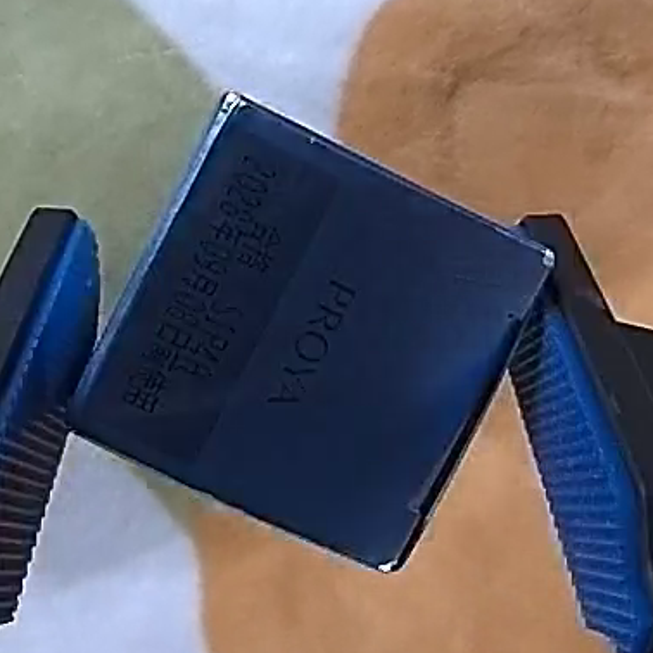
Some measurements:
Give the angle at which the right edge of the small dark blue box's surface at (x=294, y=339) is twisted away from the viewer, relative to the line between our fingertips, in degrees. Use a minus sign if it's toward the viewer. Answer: 3
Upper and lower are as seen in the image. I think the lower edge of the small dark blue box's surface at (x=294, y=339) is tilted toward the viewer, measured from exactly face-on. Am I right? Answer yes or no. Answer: No
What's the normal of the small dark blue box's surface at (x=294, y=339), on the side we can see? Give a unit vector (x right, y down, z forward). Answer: [0.10, 0.21, -0.97]
